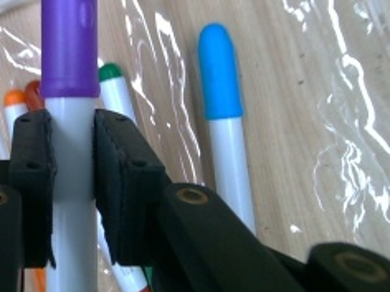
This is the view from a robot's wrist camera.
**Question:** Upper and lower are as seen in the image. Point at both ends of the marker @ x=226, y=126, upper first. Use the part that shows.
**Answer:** x=211, y=24 and x=241, y=233

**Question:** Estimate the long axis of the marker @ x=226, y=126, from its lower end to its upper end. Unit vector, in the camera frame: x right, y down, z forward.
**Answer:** [-0.11, -0.99, -0.09]

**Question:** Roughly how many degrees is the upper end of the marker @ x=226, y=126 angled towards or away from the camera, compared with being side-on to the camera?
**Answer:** towards the camera by 3 degrees

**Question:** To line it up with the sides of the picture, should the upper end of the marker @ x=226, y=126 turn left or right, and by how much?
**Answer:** turn it right by 8 degrees

